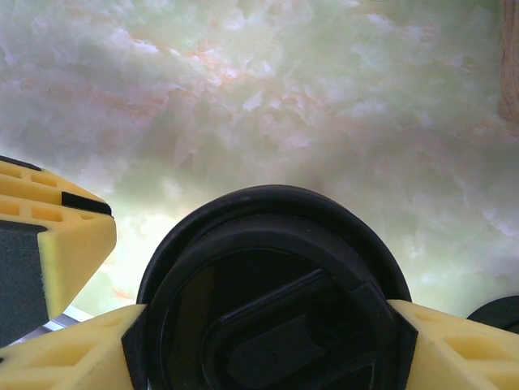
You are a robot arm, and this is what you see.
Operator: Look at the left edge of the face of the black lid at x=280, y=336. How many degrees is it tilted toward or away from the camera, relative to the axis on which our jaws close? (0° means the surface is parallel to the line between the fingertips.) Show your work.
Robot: Normal (right, down, forward): (-0.15, 0.03, -0.99)
Line between the fingertips: (1.00, -0.03, -0.02)
Result: 8 degrees away
